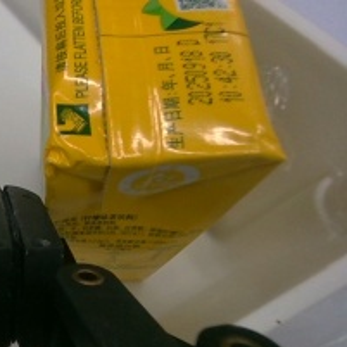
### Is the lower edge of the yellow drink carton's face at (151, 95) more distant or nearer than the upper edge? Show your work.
Normal (right, down, forward): x=0.23, y=-0.38, z=-0.90
Result: Nearer.

